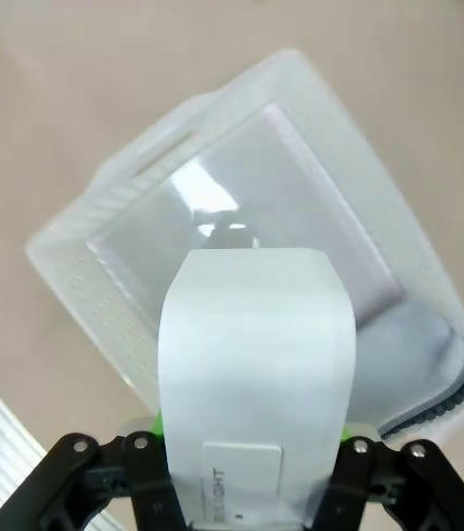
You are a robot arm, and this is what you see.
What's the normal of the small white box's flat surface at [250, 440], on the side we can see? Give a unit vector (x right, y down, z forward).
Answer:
x=-0.06, y=0.21, z=-0.98
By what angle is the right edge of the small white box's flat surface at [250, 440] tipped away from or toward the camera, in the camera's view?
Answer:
toward by 2 degrees
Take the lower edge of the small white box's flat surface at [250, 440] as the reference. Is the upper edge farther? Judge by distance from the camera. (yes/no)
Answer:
no
